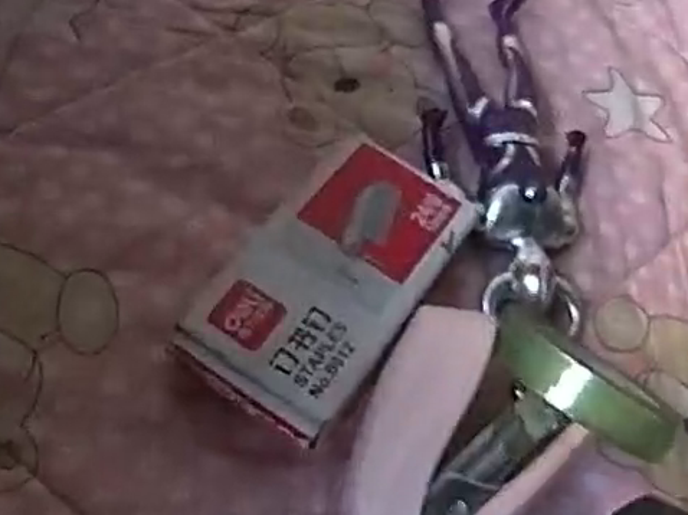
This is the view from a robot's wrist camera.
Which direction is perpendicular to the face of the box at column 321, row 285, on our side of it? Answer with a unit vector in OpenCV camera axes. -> (0.19, -0.52, -0.83)
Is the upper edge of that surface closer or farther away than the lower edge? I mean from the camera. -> Farther away.
